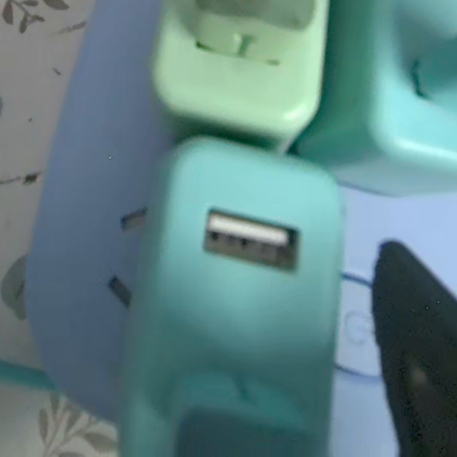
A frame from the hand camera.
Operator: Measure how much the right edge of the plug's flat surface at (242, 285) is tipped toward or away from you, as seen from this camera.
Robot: away by 9 degrees
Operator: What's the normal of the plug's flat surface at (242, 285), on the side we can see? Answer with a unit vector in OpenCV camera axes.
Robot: x=0.14, y=0.02, z=-0.99
